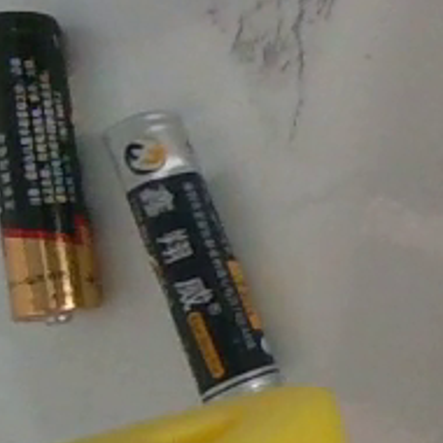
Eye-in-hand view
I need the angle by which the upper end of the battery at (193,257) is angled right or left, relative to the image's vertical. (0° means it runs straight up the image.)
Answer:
Left by 21 deg.
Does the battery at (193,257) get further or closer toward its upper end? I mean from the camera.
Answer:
Further.
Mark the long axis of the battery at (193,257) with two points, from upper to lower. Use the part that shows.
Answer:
(138,114) and (246,397)
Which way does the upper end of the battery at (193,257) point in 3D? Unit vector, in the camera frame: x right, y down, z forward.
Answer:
x=-0.33, y=-0.91, z=0.26
